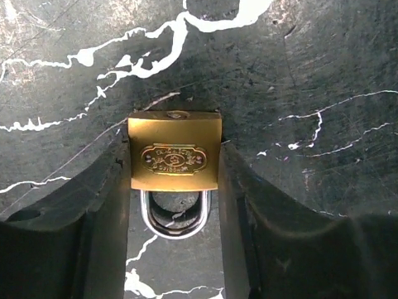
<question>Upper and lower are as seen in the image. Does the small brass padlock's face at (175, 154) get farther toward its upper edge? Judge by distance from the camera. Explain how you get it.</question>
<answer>Normal (right, down, forward): x=0.01, y=0.32, z=-0.95
Result: no</answer>
